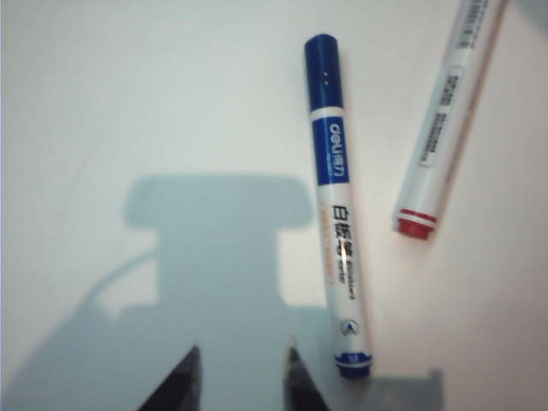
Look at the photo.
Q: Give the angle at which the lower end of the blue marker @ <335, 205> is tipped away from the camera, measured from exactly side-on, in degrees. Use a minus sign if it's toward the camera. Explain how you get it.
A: Ends: lower <353, 378>; upper <319, 34>
Axis, upper to lower (right, down, forward): [0.09, 0.99, -0.08]
Result: -5
